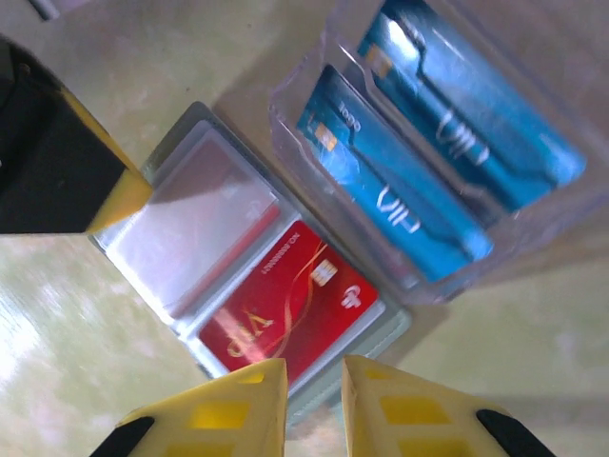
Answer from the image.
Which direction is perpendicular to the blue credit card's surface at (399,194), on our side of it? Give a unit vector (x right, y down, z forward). x=-0.68, y=0.44, z=-0.59
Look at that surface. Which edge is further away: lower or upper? Lower.
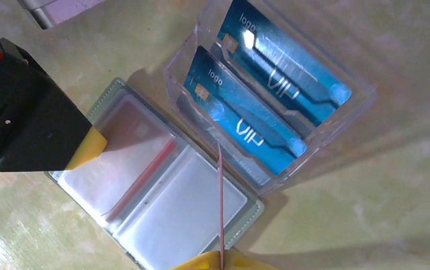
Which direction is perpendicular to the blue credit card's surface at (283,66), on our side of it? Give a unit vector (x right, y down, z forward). x=-0.58, y=0.36, z=-0.73
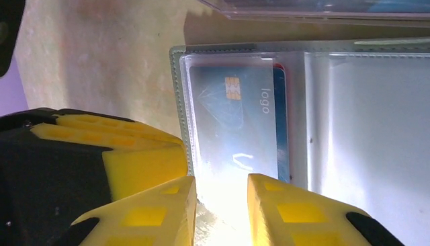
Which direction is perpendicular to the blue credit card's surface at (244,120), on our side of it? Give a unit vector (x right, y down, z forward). x=-0.66, y=0.33, z=-0.68
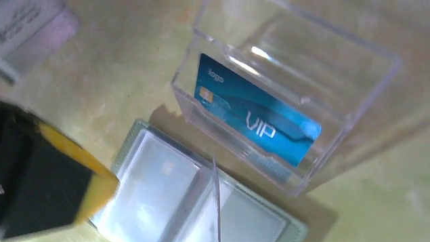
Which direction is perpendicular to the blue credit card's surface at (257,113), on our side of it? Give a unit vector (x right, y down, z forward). x=-0.61, y=0.44, z=-0.66
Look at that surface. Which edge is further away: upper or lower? Lower.
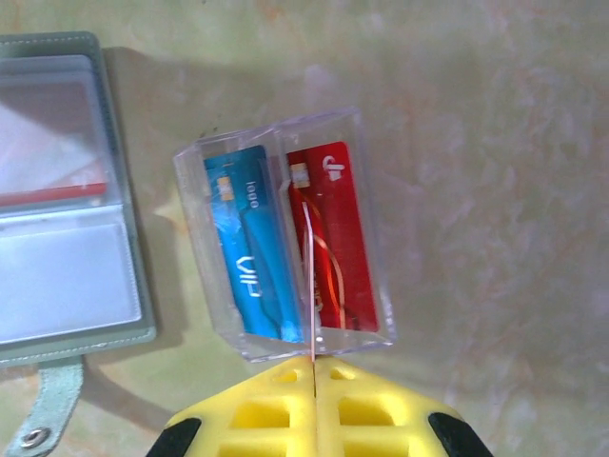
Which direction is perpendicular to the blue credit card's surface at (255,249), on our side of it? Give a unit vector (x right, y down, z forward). x=-0.57, y=0.25, z=-0.78
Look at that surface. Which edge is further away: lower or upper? Lower.
